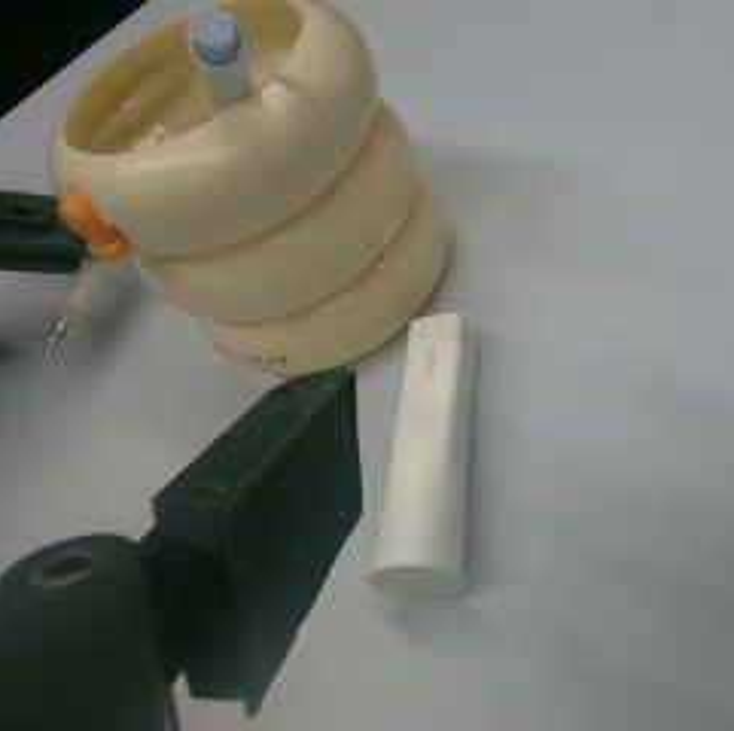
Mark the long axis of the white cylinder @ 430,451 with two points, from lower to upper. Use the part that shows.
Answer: 413,597 and 446,313
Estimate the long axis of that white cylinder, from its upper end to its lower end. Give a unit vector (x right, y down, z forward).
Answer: x=-0.16, y=0.79, z=-0.59
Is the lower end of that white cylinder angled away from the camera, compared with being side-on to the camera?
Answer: nope
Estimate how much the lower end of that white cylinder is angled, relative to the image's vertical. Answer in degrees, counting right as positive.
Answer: -7
